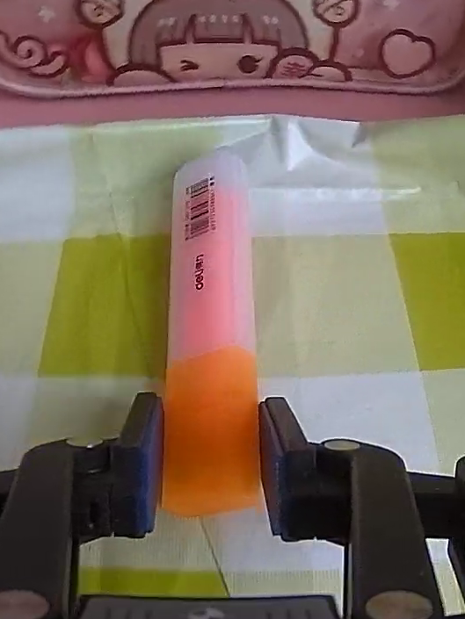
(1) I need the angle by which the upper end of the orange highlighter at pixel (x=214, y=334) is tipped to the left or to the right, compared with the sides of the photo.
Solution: 0 degrees
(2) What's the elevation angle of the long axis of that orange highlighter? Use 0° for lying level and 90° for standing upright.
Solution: 9 degrees
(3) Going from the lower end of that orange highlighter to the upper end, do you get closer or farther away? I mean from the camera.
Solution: farther away
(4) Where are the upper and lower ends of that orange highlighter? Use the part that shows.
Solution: (x=213, y=151) and (x=215, y=515)
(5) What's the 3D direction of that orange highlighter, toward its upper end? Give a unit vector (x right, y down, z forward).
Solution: [-0.02, -0.69, 0.72]
